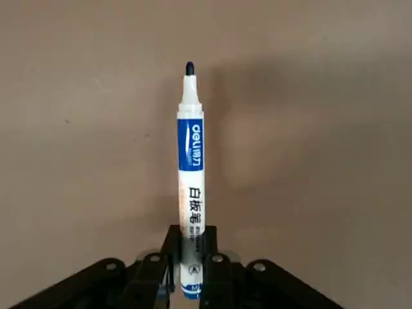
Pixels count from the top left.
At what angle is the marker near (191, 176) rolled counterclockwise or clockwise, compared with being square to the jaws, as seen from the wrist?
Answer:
0 deg
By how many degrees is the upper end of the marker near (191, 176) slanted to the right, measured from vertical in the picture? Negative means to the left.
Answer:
0
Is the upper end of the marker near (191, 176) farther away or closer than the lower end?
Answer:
closer
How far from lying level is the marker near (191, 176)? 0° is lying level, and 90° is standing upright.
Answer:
7 deg
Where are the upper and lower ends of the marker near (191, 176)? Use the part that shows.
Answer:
(190, 62) and (192, 299)
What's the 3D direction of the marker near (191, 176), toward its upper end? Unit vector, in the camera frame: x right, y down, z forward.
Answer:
(0.00, -0.99, -0.11)
